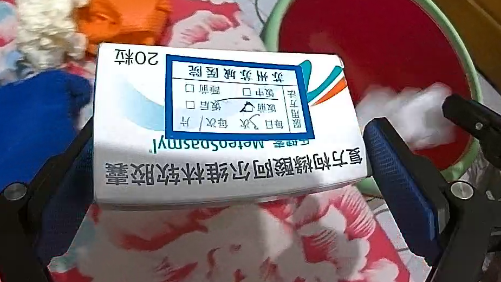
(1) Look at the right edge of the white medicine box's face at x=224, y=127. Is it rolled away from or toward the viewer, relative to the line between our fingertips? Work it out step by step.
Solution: Normal (right, down, forward): (0.33, -0.26, -0.91)
Line between the fingertips: (1.00, 0.00, 0.04)
Result: away
